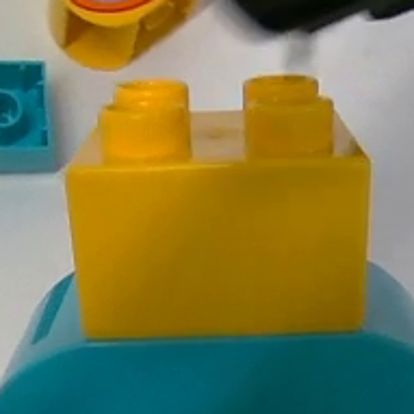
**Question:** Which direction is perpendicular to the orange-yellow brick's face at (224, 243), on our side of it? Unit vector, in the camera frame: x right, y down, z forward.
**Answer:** [0.02, 0.19, -0.98]

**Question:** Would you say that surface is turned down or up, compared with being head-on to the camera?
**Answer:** Down

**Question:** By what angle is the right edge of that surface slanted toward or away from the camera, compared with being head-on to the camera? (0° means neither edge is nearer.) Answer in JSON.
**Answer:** {"direction": "away", "degrees": 2}

